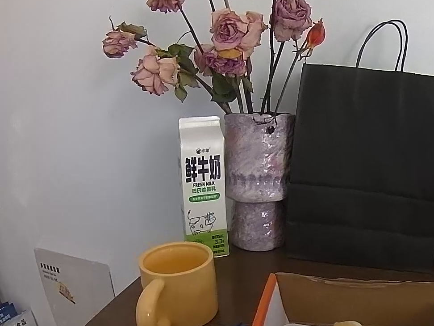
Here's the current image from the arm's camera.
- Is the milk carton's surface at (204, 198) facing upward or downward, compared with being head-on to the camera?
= downward
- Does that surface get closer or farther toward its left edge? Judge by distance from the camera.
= closer
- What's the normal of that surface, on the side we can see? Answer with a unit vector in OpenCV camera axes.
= x=0.19, y=0.12, z=-0.97
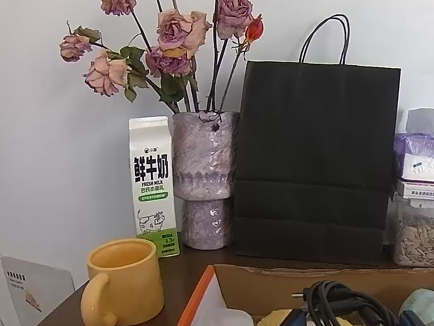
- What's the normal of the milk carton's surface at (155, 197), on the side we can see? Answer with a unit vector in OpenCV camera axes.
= x=0.29, y=0.10, z=-0.95
